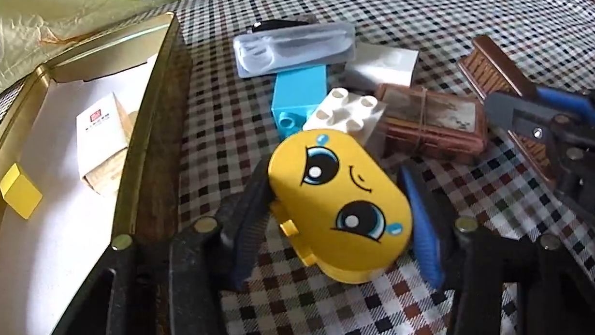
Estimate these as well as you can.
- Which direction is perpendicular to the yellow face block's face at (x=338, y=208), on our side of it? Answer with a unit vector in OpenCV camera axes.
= [-0.15, -0.48, -0.86]
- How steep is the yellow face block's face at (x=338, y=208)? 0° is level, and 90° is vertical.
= 6°
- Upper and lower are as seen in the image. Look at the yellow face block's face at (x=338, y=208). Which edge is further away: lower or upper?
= upper
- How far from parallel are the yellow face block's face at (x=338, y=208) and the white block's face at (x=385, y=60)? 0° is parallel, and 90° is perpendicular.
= 7°
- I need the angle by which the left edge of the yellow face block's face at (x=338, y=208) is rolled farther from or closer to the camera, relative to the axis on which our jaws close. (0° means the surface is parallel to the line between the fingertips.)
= 4° farther
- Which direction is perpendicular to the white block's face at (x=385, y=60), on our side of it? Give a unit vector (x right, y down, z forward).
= [-0.20, -0.57, -0.80]
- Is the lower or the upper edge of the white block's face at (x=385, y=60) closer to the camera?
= lower
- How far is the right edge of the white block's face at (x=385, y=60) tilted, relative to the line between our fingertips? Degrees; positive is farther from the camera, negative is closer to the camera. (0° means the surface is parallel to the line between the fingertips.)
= -7
